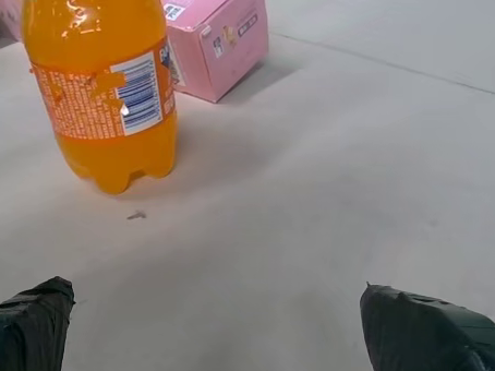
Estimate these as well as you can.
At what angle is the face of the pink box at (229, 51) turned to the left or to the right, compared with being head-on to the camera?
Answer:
51° to the right
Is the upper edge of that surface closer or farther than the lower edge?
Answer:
Closer
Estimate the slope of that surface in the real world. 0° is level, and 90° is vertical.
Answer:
85°
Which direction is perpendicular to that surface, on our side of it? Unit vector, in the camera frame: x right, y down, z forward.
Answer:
[0.79, 0.28, -0.54]
